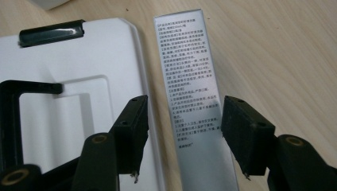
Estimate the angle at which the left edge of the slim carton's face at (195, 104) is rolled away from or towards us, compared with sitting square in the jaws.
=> away by 2°
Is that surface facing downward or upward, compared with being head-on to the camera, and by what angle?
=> up by 3°
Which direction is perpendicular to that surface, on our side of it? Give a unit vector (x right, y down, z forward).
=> x=-0.02, y=-0.11, z=-0.99
